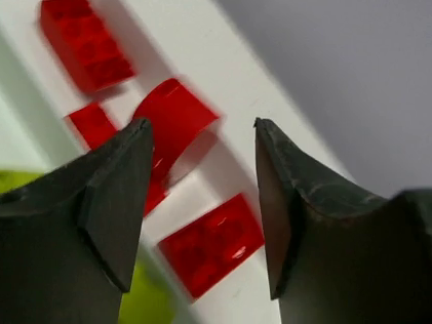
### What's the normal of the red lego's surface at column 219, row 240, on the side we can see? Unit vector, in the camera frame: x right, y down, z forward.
(0.61, -0.38, -0.69)

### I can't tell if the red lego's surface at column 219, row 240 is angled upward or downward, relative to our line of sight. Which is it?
Upward

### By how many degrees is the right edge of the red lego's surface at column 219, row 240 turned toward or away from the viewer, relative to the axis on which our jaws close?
38° away from the viewer

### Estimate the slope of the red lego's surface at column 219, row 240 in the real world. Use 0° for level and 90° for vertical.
2°

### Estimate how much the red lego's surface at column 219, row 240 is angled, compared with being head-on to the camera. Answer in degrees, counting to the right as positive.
39

